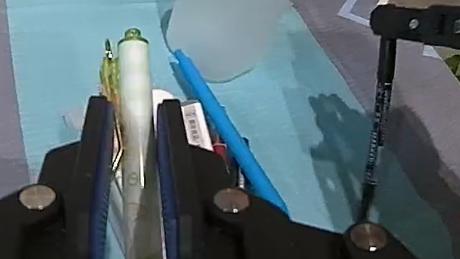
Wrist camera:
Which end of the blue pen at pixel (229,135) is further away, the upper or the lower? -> The upper end.
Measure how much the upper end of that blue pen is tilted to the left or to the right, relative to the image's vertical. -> To the left by 33 degrees.
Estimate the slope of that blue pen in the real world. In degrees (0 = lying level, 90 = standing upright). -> 2 degrees.
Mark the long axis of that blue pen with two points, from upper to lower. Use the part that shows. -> (174,49) and (284,220)
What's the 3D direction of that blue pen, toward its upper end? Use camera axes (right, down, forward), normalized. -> x=-0.50, y=-0.76, z=0.42
